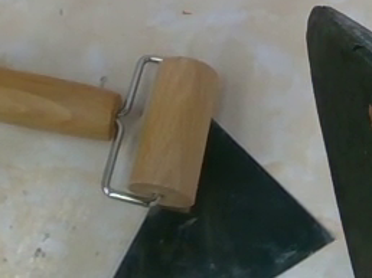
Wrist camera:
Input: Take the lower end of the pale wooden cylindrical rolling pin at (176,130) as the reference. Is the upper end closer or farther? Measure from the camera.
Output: farther
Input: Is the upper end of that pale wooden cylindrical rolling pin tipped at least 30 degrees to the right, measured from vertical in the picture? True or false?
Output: false
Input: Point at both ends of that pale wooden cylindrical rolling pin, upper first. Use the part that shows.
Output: (194,60) and (157,204)
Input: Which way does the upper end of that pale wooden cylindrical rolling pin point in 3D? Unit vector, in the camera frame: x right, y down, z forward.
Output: [0.25, -0.93, 0.27]
